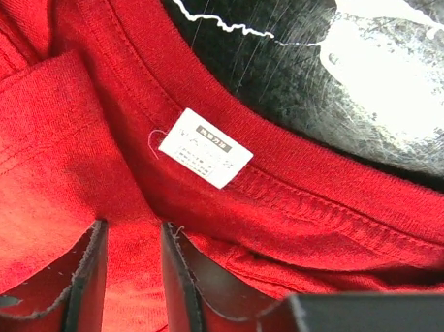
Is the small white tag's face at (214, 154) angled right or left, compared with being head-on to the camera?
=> left
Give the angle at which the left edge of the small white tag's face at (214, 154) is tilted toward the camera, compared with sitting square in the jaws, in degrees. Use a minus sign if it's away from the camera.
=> -17
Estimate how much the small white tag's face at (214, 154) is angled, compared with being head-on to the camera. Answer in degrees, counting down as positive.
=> 38
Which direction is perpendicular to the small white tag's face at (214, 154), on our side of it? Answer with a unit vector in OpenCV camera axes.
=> [-0.14, 0.63, -0.76]
